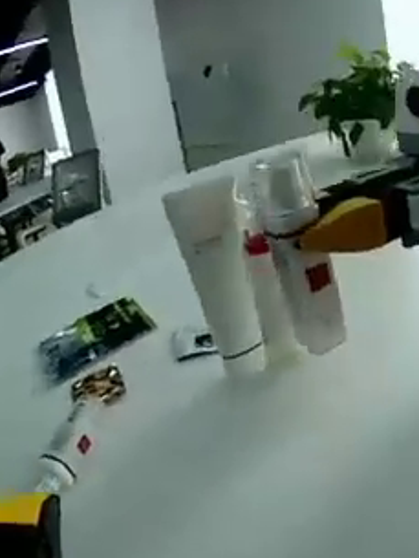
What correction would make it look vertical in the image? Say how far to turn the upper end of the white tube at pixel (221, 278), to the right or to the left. Turn it right by 17°
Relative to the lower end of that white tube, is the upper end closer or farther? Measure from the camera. Closer
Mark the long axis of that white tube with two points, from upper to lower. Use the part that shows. (193, 184) and (251, 371)
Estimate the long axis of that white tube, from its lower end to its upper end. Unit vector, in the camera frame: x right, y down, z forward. x=-0.29, y=-0.87, z=-0.40
